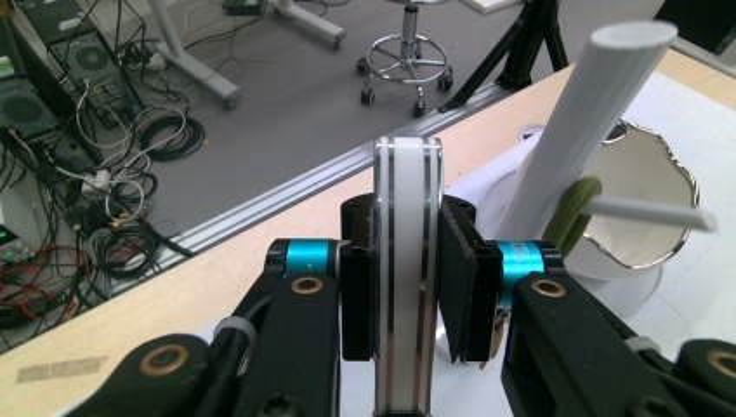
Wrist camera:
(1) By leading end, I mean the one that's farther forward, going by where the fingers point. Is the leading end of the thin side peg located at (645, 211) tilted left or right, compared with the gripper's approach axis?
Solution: Left.
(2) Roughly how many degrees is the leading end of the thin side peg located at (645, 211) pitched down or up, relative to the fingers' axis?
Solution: 6° down.
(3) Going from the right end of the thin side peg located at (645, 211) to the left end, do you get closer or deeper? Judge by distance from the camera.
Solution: Deeper.
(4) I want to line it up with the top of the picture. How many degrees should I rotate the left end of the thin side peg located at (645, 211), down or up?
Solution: Turn it 8° down.
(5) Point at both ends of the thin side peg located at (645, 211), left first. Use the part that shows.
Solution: (583, 202) and (719, 222)
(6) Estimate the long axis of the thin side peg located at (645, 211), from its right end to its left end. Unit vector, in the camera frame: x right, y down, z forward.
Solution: [-0.55, -0.16, 0.82]
